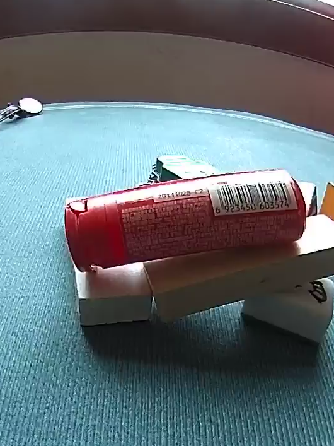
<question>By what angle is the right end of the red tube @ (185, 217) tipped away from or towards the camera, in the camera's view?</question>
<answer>5 deg away from the camera</answer>
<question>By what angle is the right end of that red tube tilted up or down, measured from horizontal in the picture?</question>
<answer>8 deg up</answer>
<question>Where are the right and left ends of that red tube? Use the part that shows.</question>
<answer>(305, 206) and (66, 238)</answer>
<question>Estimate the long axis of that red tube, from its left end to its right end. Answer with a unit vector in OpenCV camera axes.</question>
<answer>x=0.99, y=-0.16, z=0.04</answer>
